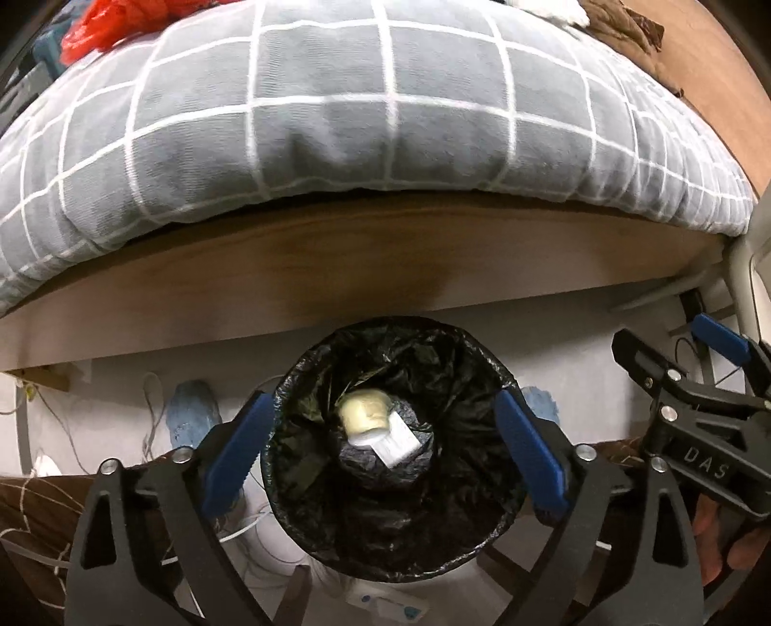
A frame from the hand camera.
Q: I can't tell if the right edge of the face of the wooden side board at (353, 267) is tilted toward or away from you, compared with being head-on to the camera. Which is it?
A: away
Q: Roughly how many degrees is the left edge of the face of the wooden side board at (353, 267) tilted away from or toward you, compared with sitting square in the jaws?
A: 10° toward
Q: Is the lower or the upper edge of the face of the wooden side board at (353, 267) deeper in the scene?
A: lower
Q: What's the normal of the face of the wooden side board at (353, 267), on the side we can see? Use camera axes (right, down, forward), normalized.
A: (0.18, 0.93, -0.33)
